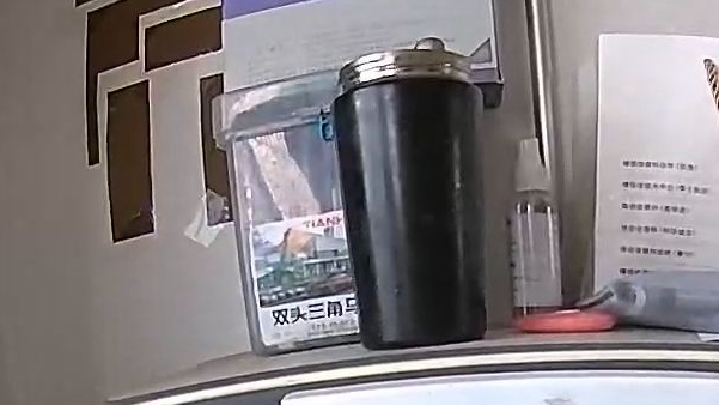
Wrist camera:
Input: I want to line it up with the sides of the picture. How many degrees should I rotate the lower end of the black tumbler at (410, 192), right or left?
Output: Turn it 5° left
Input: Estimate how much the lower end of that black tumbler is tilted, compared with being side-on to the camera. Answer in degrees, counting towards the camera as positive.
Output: 7
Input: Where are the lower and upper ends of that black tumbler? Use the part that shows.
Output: (424, 347) and (399, 41)
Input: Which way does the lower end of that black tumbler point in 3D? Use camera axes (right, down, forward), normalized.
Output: x=0.11, y=0.99, z=-0.11
